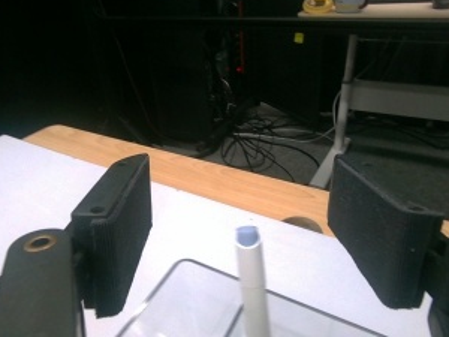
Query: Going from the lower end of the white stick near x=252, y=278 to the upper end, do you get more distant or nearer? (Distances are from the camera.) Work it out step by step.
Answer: Ends: upper x=246, y=225; lower x=259, y=336
Axis, lower to upper (right, down, forward): [-0.12, -0.98, -0.14]
Result: nearer
